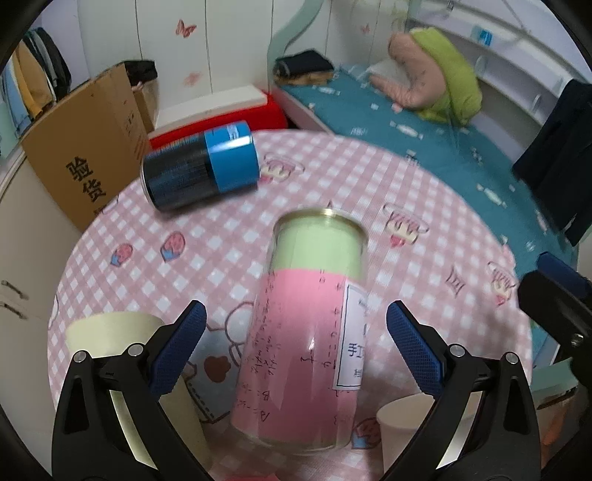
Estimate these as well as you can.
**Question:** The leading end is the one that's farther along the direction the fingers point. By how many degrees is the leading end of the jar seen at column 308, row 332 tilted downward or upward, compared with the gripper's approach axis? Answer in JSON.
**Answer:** {"direction": "up", "degrees": 40}

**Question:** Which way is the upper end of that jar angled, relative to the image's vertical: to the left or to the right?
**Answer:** Right

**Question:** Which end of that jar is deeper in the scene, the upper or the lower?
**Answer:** The upper end

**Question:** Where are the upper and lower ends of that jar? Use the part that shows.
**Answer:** column 323, row 207 and column 289, row 452

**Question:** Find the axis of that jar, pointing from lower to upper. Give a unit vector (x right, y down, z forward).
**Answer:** (0.15, -0.82, 0.55)

